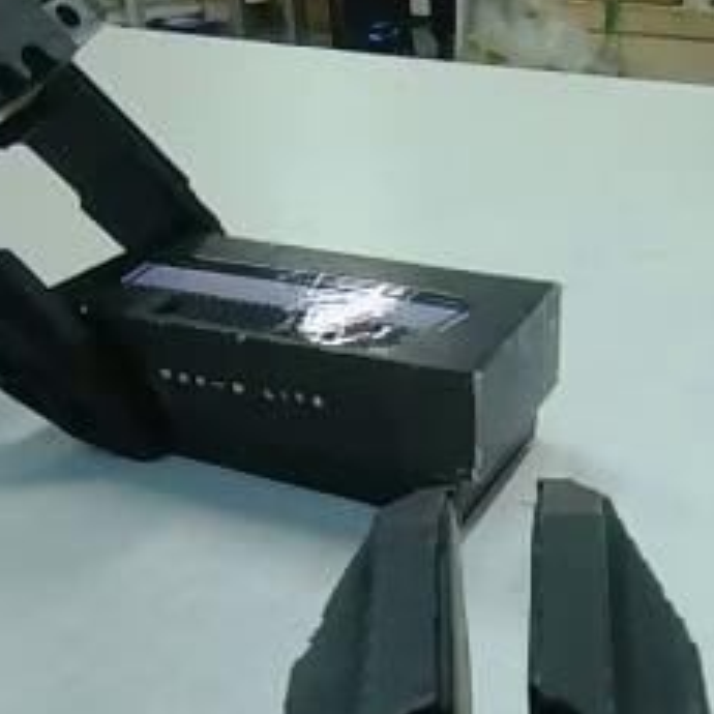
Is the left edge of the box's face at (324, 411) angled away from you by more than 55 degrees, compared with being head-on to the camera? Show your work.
Normal (right, down, forward): x=-0.52, y=0.28, z=-0.81
Result: no
